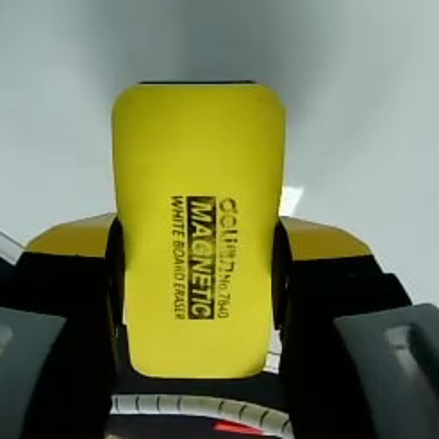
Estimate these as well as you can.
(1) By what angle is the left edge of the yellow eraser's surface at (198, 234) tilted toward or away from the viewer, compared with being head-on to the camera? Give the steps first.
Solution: Normal (right, down, forward): (0.06, 0.34, -0.94)
Result: 1 deg toward
